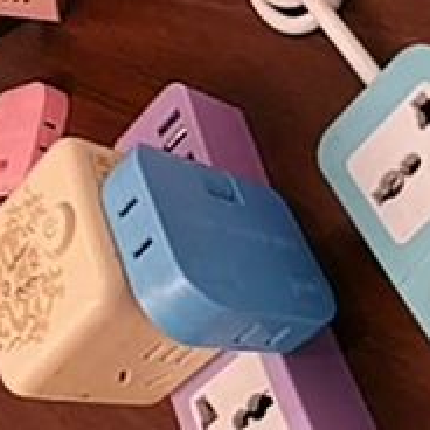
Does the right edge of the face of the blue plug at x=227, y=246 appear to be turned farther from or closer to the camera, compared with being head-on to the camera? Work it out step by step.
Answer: Normal (right, down, forward): x=0.65, y=-0.60, z=-0.47
Result: Farther
